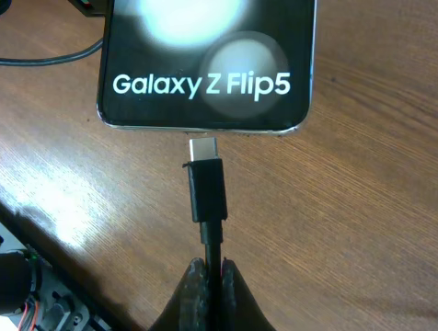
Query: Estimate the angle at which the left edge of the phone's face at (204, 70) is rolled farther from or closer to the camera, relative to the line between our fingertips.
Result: 11 deg farther
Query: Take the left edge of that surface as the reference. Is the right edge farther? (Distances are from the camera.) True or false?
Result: False
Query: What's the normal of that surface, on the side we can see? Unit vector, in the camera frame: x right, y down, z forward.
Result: (-0.19, -0.05, -0.98)
